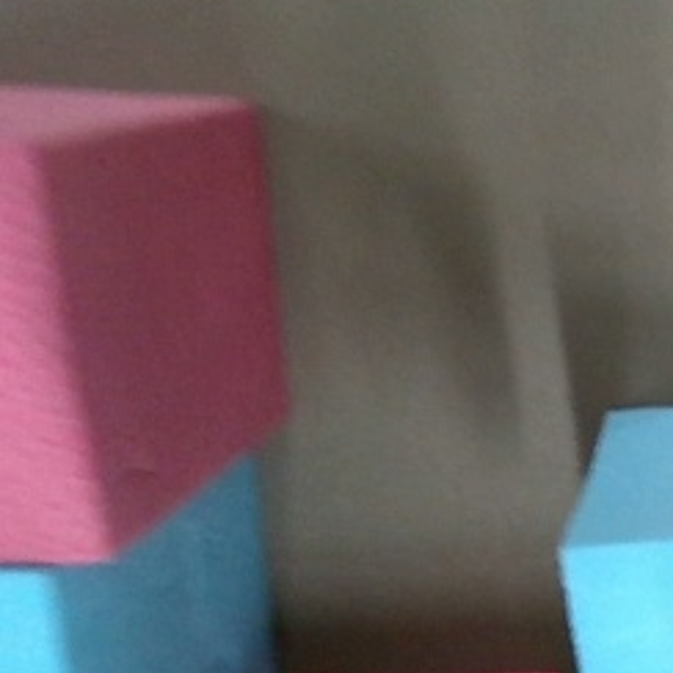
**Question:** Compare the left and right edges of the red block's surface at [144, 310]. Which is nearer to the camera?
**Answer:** Left.

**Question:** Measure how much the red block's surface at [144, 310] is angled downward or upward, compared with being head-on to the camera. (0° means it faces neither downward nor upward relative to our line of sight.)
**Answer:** Down by 1°.

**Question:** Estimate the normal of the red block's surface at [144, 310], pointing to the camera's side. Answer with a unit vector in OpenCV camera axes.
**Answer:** (0.92, 0.02, -0.39)

